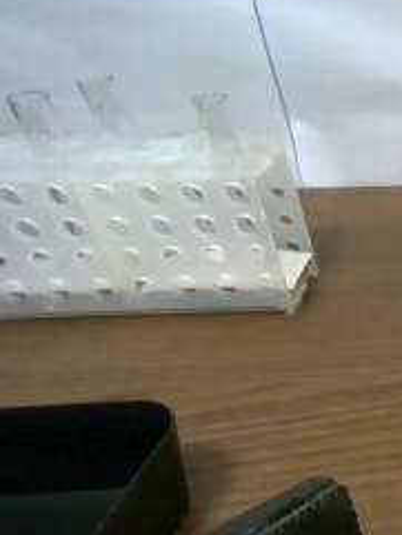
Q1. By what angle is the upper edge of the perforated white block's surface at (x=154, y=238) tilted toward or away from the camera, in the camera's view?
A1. 29 deg toward the camera

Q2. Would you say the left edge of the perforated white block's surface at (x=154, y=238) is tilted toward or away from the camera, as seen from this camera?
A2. Away from the camera

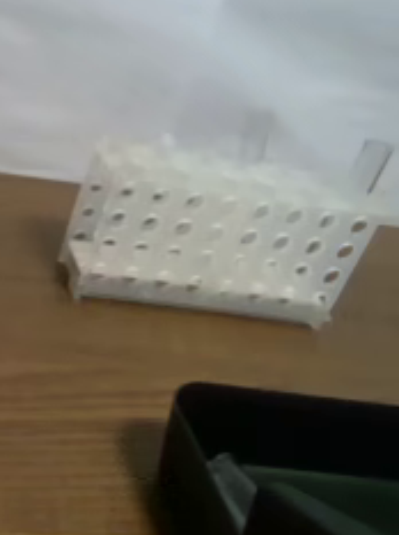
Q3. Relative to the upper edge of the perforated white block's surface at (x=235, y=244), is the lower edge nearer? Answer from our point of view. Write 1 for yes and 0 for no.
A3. 0

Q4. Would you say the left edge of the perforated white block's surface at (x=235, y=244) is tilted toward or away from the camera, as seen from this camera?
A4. Toward the camera

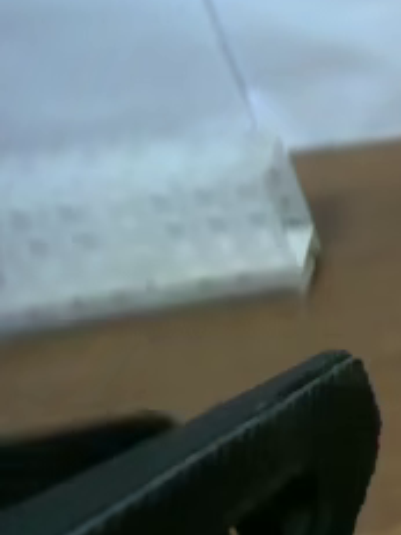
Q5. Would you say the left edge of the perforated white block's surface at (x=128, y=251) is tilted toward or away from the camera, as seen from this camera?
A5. Away from the camera

